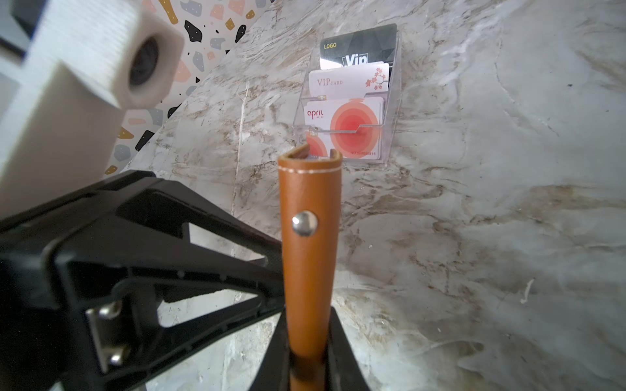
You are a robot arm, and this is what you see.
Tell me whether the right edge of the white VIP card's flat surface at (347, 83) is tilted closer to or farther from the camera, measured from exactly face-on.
Closer.
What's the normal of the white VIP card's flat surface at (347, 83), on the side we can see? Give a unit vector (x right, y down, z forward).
x=-0.47, y=0.19, z=-0.86
